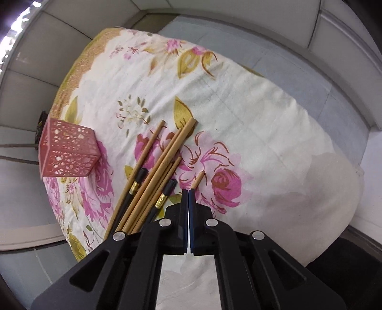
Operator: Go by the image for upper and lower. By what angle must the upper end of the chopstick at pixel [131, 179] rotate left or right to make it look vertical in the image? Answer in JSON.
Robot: {"turn": "left", "degrees": 26}
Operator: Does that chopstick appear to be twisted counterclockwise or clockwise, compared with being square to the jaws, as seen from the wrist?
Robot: clockwise
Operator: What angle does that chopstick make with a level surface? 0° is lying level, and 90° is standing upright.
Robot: 2°
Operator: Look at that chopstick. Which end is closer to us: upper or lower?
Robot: upper
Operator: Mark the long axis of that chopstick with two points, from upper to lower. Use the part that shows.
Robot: [163, 120] and [104, 240]
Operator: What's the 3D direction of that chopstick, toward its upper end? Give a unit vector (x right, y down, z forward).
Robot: (0.52, -0.85, -0.08)
